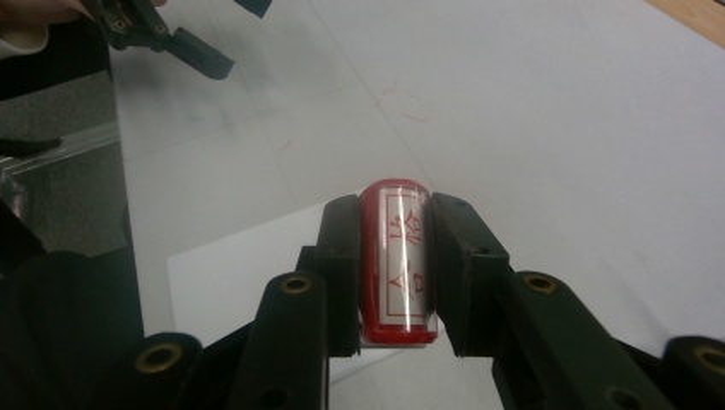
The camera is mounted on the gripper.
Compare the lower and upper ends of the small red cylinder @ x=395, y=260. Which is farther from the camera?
Upper.
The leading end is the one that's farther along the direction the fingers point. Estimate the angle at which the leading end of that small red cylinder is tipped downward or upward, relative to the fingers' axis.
49 degrees up.
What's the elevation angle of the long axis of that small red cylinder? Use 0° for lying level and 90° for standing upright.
8 degrees.
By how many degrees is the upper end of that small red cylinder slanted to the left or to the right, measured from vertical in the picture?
3 degrees left.
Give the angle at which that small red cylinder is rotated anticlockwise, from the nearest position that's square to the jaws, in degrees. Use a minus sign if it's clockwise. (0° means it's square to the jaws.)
1
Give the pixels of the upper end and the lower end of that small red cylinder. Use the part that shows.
x=391, y=180 and x=399, y=344
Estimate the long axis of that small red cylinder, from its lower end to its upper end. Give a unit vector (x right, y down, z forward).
x=-0.01, y=-0.92, z=0.40
